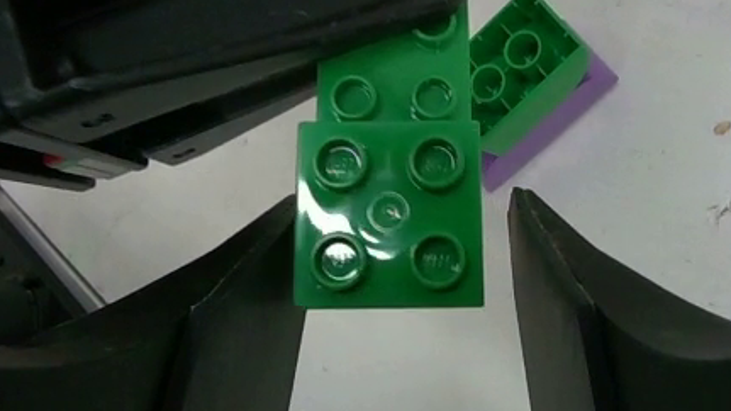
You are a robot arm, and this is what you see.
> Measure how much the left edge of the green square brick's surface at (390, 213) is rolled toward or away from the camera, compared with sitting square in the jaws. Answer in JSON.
{"direction": "none", "degrees": 0}
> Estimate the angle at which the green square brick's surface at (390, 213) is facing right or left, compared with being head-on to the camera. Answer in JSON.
{"direction": "left", "degrees": 5}
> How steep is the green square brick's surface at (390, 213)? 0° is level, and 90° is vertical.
30°
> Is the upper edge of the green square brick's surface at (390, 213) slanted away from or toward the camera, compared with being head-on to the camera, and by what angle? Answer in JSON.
{"direction": "away", "degrees": 3}
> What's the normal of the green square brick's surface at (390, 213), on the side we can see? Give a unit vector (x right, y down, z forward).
[-0.12, -0.07, -0.99]
